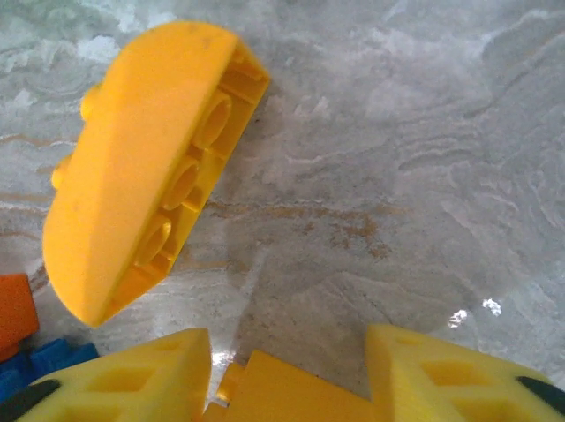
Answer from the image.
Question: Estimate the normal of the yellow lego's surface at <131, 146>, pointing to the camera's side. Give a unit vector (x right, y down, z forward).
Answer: [-0.09, 0.20, -0.98]

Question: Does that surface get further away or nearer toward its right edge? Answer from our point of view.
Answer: Nearer.

